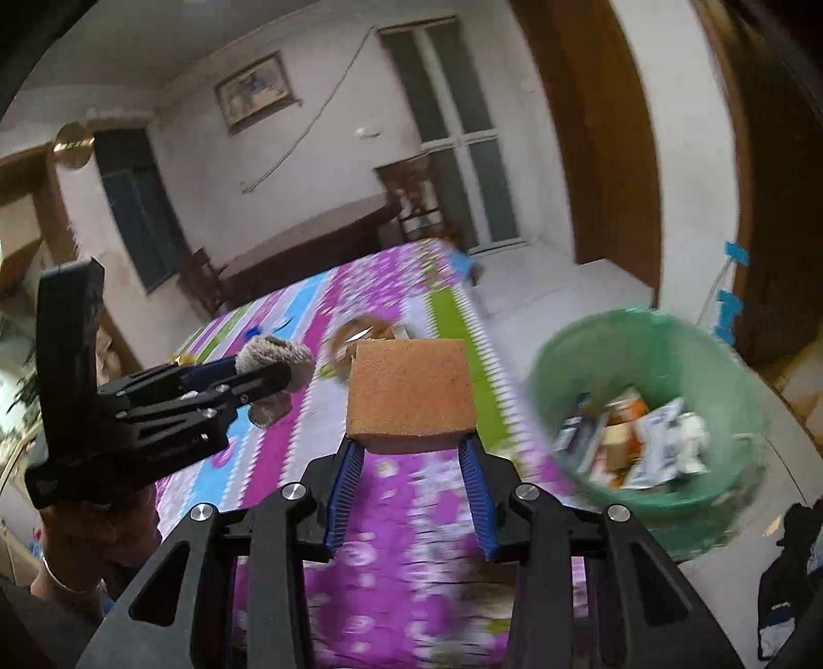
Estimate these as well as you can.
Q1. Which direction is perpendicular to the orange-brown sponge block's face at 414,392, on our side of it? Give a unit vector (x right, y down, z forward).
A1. x=0.04, y=-0.59, z=-0.80

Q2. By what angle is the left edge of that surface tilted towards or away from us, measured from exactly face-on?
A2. 3° towards.

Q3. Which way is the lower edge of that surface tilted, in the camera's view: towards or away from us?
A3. Towards.

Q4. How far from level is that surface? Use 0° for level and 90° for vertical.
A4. 29°.

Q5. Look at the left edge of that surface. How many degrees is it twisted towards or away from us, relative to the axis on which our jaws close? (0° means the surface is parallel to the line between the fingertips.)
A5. 2° towards.

